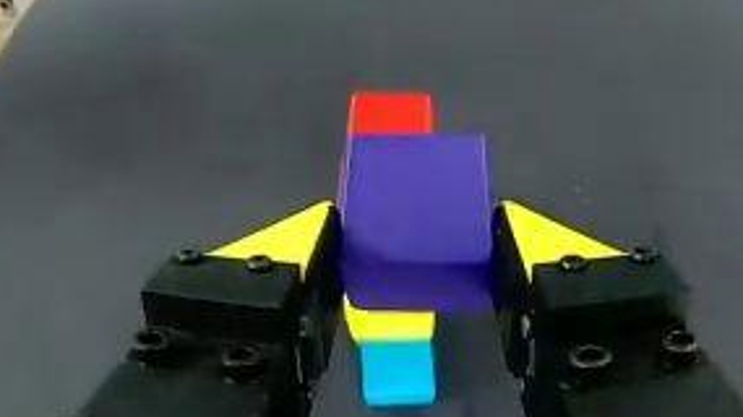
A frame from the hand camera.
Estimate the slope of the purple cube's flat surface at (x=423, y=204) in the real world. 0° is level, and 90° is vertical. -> 3 degrees
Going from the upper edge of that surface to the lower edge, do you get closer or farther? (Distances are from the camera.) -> closer
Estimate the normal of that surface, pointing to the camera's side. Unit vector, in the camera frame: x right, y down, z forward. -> (-0.09, -0.46, -0.88)
